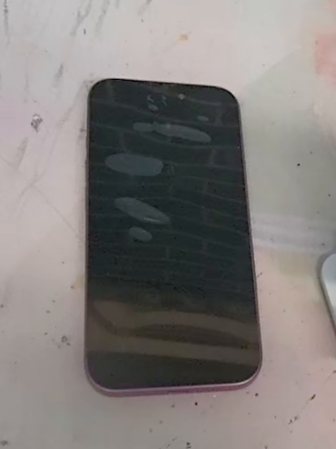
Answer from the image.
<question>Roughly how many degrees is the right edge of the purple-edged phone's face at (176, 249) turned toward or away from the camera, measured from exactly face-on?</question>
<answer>2 degrees away.</answer>
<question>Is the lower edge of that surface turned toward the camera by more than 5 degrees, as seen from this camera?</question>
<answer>Yes.</answer>
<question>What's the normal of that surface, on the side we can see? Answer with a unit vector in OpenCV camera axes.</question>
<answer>(0.03, -0.52, -0.85)</answer>
